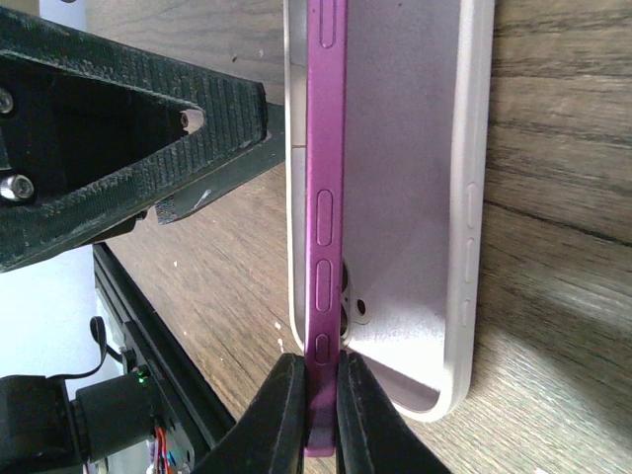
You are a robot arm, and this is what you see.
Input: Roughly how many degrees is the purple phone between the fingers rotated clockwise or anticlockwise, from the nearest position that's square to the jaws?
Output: 0°
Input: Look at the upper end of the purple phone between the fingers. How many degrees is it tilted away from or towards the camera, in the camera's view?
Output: 9° towards the camera
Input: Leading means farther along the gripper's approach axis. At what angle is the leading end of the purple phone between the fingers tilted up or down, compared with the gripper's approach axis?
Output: 72° up
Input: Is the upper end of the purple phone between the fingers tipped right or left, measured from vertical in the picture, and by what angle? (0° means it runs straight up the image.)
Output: 1° right
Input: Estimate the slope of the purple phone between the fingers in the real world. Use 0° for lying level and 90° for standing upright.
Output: 3°
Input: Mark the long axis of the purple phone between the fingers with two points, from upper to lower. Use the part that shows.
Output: x=326, y=0 and x=320, y=457
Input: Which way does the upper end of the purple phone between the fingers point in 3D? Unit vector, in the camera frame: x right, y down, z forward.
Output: x=0.01, y=-0.99, z=-0.13
